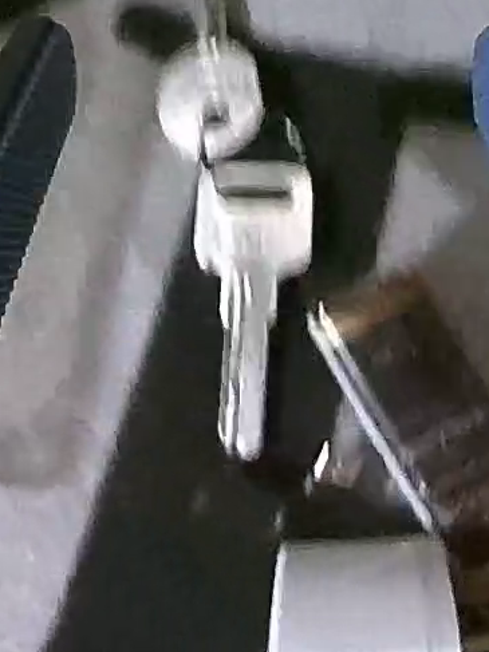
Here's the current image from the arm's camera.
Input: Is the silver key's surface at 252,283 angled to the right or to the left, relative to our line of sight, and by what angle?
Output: 13° left
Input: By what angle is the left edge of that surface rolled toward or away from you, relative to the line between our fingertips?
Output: 12° away
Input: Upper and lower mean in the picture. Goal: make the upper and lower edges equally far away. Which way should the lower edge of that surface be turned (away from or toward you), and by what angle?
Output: Turn it 5° away from me
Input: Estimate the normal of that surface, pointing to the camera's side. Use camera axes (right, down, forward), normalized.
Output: [-0.23, -0.04, -0.97]
